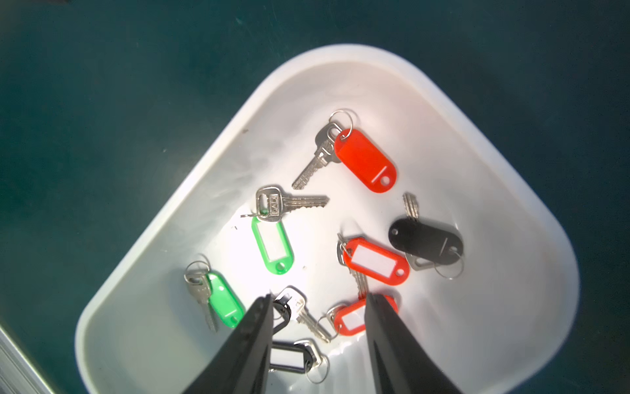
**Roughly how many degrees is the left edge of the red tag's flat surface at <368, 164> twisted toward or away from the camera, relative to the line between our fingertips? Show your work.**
Normal (right, down, forward): x=-0.07, y=0.20, z=-0.98
Line between the fingertips: x=1.00, y=0.01, z=0.00
Result: away by 4°

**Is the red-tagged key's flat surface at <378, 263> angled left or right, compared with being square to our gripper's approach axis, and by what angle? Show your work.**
Normal (right, down, forward): x=-0.11, y=0.18, z=-0.98
Fingers: x=0.00, y=-0.46, z=0.89
Result: left by 7°

